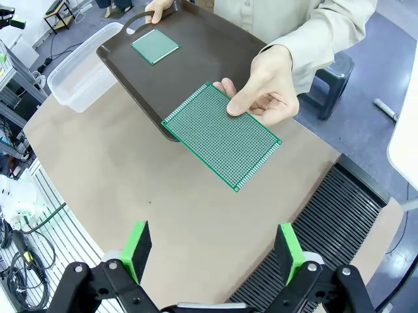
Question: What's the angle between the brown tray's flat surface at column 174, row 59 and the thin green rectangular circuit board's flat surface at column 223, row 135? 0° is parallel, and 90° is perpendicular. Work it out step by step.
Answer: Normal (right, down, forward): (-0.08, -0.35, -0.93)
Other normal: (-0.03, -0.30, -0.95)
Result: 4°

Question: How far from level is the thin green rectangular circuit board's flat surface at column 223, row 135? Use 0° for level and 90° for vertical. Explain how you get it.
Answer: Normal (right, down, forward): (-0.03, -0.30, -0.95)
Up: (-0.10, -0.34, -0.94)
Result: 5°

